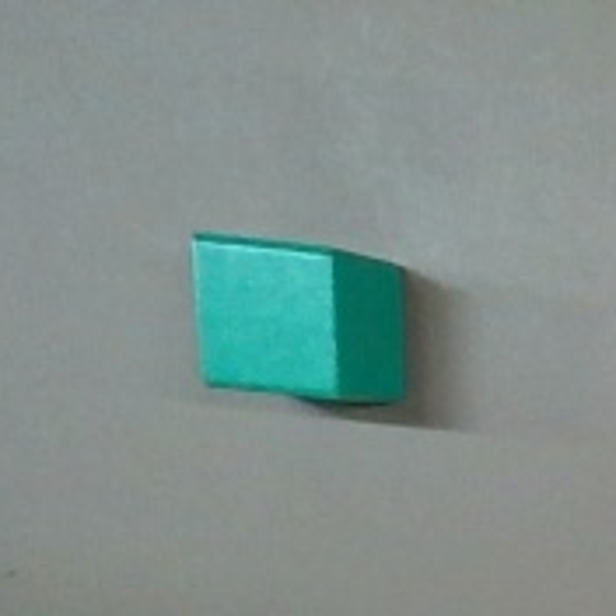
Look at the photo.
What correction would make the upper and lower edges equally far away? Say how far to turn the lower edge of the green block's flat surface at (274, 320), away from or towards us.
Turn it 1 degree towards us
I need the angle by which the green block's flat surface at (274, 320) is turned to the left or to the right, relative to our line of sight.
28 degrees left
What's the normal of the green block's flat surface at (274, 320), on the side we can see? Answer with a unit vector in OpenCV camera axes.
(-0.46, 0.01, -0.89)
